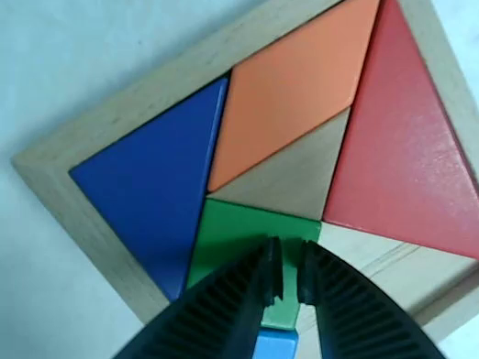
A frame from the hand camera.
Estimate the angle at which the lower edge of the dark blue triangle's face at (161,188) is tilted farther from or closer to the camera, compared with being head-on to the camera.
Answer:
farther by 9°
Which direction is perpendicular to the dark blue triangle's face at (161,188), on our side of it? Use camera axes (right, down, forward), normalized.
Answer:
(0.06, 0.14, -0.99)
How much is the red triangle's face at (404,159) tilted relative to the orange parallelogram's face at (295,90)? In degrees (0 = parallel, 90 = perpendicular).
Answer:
1°
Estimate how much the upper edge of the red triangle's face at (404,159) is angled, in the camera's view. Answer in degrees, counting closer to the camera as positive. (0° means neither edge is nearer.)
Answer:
6
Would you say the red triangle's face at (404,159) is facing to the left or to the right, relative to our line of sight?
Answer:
right
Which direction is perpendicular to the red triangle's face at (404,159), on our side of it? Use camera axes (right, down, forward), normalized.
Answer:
(0.08, 0.13, -0.99)
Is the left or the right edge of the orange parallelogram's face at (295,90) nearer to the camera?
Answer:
left
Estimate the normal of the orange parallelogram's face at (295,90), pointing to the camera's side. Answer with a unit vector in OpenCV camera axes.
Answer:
(0.07, 0.12, -0.99)
